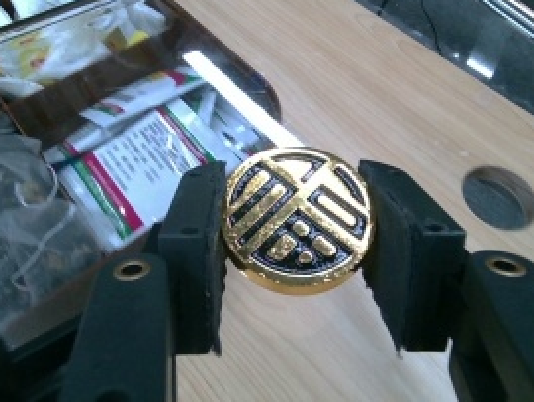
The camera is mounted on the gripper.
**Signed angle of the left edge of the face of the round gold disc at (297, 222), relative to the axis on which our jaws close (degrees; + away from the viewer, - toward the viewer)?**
5

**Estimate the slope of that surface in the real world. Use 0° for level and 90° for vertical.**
7°

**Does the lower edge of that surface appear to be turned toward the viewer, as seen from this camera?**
yep

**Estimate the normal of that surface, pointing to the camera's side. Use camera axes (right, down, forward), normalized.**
x=-0.05, y=-0.45, z=-0.89

